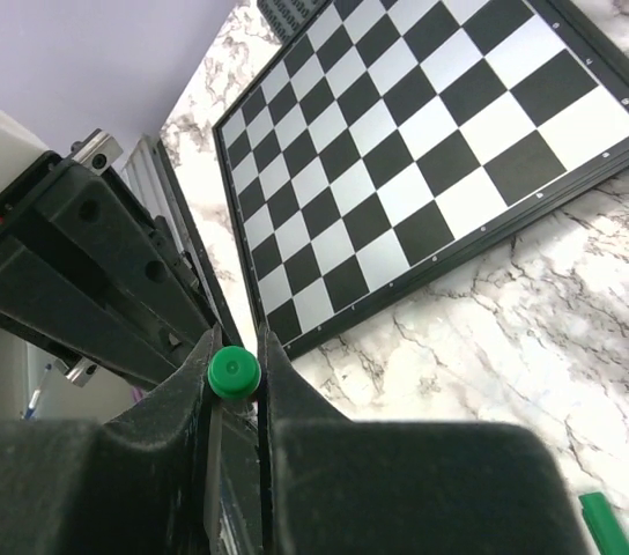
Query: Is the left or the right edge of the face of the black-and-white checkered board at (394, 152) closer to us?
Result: the right edge
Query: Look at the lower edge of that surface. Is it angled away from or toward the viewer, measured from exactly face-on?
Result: toward the viewer
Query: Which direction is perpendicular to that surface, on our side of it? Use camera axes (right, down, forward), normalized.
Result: [-0.65, -0.20, -0.73]
